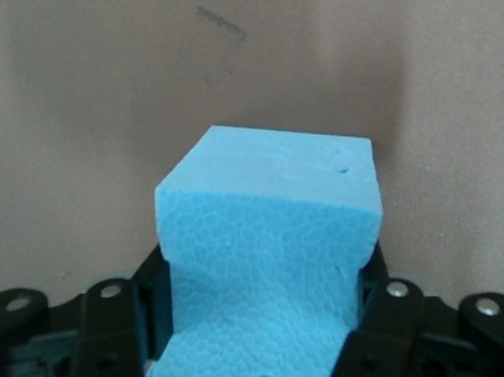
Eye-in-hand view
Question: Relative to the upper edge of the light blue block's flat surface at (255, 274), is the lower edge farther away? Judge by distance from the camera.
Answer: Yes

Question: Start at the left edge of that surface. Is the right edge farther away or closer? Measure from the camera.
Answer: Closer

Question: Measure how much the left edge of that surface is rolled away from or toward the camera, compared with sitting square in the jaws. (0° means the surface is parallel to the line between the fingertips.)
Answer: Away by 4 degrees

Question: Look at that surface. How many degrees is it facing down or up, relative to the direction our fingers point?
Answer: Down by 4 degrees

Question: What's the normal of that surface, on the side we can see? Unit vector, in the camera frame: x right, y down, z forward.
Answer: [-0.17, 0.36, -0.92]

